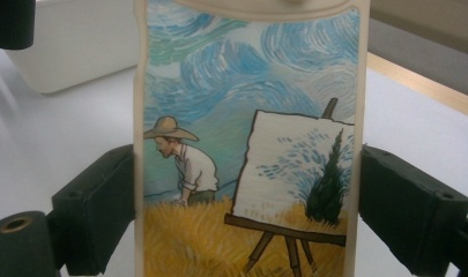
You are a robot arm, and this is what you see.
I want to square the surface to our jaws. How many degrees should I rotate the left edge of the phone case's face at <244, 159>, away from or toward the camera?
Turn it 1 degree toward the camera

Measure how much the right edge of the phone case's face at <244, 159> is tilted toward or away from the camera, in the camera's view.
4 degrees away

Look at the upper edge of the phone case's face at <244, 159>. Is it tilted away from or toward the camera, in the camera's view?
Toward

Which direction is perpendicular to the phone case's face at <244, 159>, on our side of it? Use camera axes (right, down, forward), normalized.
x=0.04, y=0.08, z=-1.00

